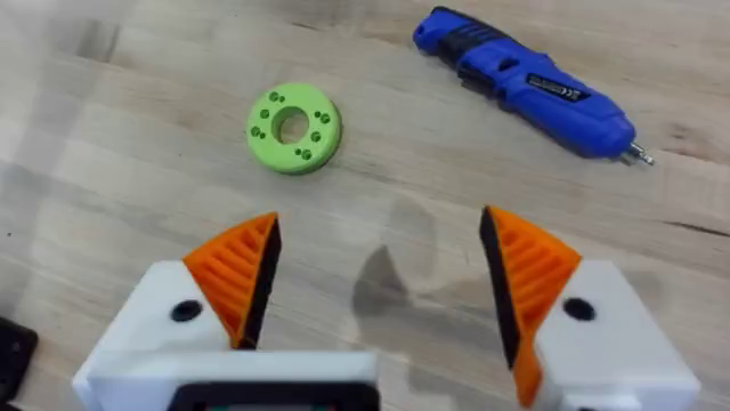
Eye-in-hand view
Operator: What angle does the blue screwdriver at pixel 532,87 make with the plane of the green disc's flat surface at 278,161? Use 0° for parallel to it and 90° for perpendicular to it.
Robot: 0°.
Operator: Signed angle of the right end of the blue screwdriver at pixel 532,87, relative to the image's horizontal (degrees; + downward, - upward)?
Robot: 34
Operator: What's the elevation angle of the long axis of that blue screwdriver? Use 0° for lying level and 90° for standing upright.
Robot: 0°.
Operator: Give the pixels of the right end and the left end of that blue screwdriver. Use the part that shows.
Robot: 650,166 and 424,15
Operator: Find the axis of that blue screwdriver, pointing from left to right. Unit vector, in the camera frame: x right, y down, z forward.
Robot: [0.74, 0.62, -0.24]
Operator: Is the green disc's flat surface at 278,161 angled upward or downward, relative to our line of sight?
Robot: Up.
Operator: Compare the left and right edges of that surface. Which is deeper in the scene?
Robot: The left edge.
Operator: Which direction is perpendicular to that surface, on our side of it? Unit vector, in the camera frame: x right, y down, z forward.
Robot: [-0.16, -0.17, -0.97]
